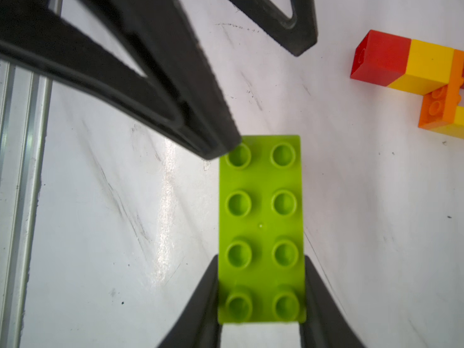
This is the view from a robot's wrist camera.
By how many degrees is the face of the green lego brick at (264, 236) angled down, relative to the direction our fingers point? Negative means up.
-34
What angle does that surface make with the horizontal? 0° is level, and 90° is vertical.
2 degrees
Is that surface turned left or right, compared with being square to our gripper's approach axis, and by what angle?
Left by 3 degrees
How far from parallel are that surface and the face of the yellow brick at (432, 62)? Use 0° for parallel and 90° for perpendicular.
4 degrees
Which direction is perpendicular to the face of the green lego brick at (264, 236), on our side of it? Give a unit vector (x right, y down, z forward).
(-0.18, -0.04, -0.98)
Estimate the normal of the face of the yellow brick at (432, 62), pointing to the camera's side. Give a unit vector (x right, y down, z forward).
(-0.17, 0.03, -0.99)
